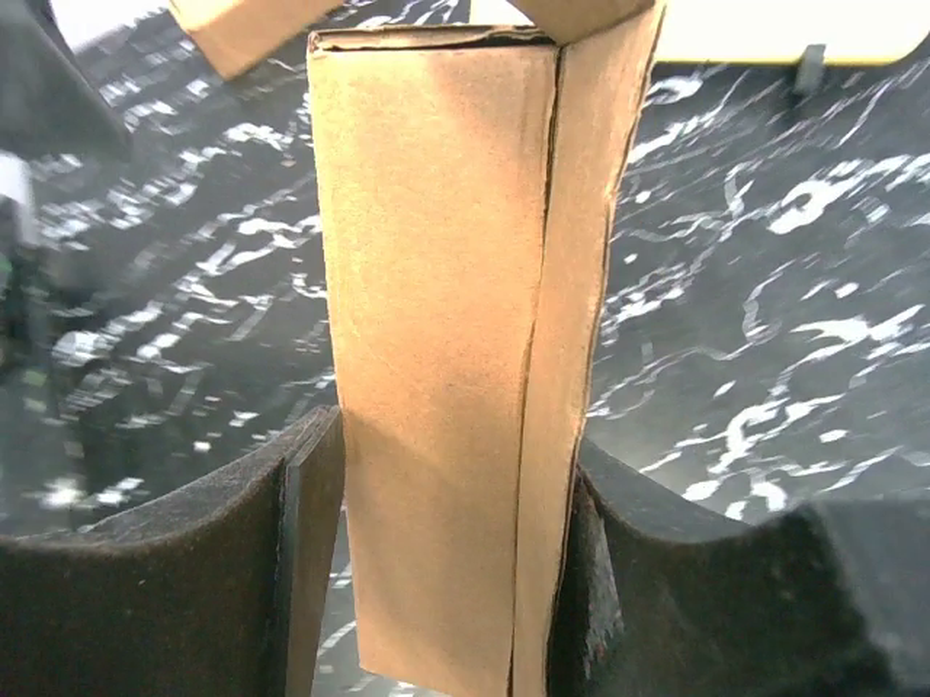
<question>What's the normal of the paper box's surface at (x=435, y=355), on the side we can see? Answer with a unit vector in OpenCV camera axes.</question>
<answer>(-0.30, 0.36, -0.88)</answer>
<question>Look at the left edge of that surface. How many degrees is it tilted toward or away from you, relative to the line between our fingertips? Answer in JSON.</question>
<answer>{"direction": "away", "degrees": 19}</answer>
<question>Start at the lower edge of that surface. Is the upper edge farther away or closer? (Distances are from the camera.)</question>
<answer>Closer.</answer>
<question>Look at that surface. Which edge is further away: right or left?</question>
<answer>Left.</answer>
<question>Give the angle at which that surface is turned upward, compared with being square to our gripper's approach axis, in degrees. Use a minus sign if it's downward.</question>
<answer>27</answer>
